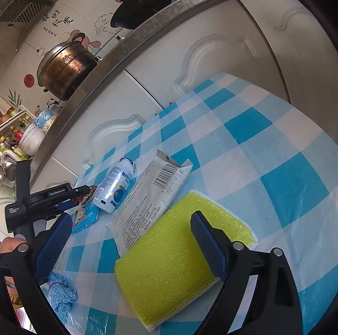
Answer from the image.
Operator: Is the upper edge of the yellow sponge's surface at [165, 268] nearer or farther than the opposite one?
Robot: farther
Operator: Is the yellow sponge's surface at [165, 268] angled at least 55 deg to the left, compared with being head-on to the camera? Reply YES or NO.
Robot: NO
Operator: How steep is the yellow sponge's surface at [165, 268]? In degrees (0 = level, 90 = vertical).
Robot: 1 deg
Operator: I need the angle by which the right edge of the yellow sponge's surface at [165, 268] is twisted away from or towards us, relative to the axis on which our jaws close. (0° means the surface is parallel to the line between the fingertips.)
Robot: towards us by 43 deg
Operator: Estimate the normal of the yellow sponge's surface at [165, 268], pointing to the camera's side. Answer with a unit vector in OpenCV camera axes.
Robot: [-0.56, -0.59, -0.58]
